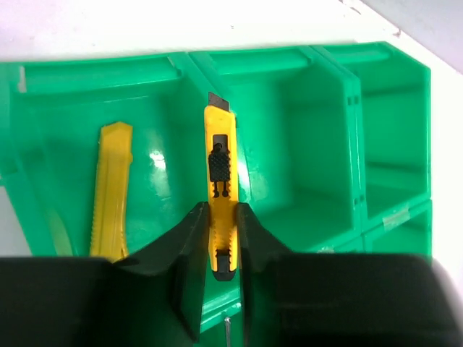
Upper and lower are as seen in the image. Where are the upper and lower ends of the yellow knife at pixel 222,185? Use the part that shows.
220,92 and 224,280
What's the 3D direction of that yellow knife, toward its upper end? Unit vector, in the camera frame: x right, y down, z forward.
(-0.01, -0.97, -0.26)
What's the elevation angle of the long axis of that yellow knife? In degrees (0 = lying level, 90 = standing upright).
7°.
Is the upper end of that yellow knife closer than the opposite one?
Yes.
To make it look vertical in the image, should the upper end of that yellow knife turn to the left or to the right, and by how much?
Turn it to the right by 1°.
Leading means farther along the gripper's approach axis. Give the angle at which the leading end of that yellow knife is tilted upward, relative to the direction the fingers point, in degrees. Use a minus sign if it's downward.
55
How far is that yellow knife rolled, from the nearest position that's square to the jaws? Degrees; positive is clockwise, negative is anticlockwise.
0
